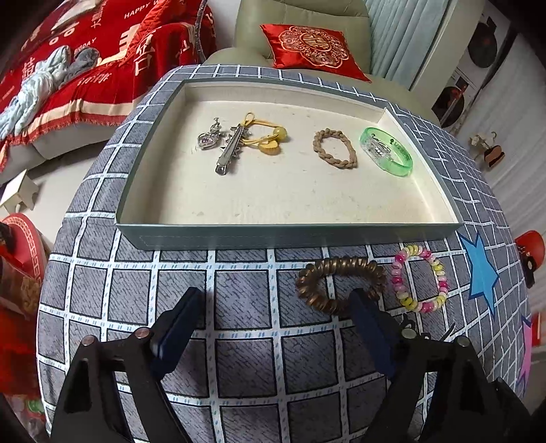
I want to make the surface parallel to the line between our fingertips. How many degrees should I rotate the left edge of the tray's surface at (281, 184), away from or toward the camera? turn it 9 deg away from the camera
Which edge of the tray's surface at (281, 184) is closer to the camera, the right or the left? left
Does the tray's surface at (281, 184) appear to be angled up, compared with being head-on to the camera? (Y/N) Y
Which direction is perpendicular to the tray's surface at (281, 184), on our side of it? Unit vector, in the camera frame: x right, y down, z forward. [0.16, -0.51, -0.84]
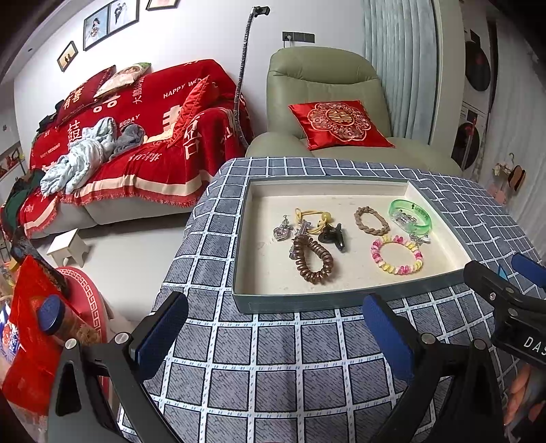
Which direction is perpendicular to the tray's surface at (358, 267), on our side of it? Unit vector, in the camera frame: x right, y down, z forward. [-0.04, -0.78, -0.62]
